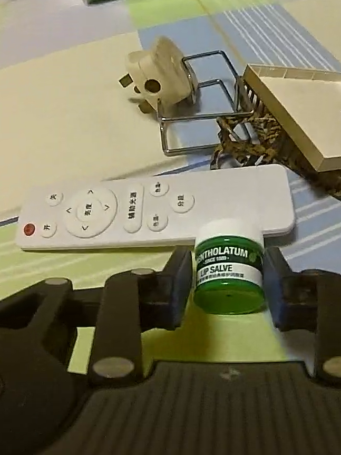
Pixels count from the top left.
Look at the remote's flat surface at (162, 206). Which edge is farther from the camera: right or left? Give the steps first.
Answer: Normal (right, down, forward): (-0.21, -0.51, -0.84)
Result: the left edge
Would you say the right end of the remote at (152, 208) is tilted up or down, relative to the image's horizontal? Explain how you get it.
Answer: Ends: right (290, 185); left (14, 228)
Result: up
